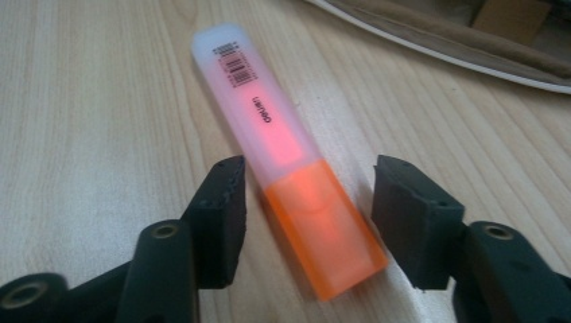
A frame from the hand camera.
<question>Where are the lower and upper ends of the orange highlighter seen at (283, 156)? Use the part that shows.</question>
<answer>(357, 284) and (208, 27)</answer>
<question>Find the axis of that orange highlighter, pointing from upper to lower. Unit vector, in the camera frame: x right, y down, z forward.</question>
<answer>(0.47, 0.81, -0.37)</answer>
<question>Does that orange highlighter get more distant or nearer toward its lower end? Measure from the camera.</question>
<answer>Nearer</answer>
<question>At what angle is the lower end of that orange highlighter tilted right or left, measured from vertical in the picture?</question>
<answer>30° right</answer>
